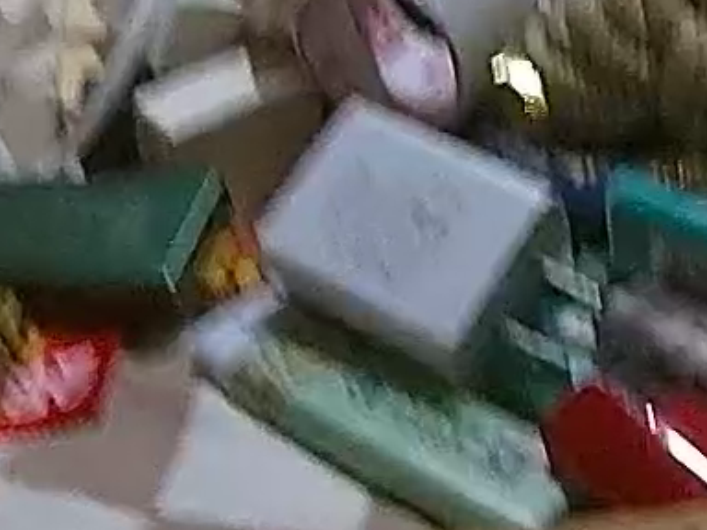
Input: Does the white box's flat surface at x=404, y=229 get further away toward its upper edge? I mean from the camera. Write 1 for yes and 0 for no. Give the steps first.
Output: Normal (right, down, forward): [-0.32, -0.41, -0.85]
Result: 1
